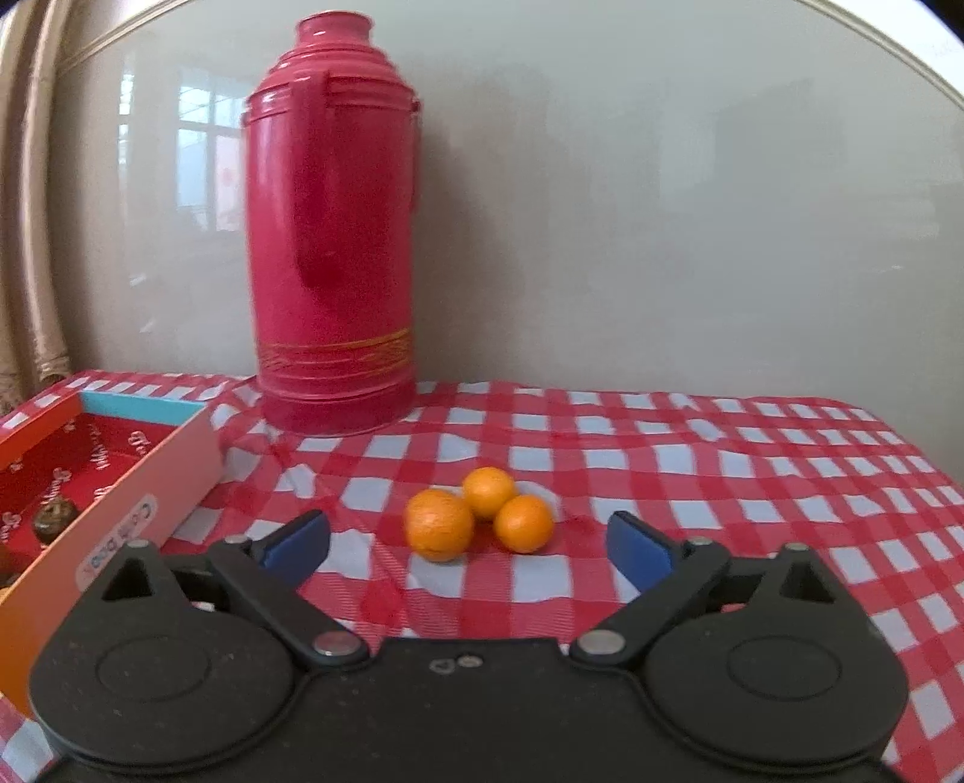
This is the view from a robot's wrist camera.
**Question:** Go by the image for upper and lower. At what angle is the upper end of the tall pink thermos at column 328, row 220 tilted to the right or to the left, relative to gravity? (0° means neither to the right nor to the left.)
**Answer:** 1° left

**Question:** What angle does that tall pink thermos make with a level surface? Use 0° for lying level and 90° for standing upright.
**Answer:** 88°

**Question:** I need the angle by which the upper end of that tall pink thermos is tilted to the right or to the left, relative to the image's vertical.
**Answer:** 2° left

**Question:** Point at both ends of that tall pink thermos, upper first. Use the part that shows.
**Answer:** column 331, row 11 and column 347, row 434

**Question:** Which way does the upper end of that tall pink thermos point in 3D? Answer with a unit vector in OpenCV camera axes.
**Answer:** [0.03, -0.90, -0.43]

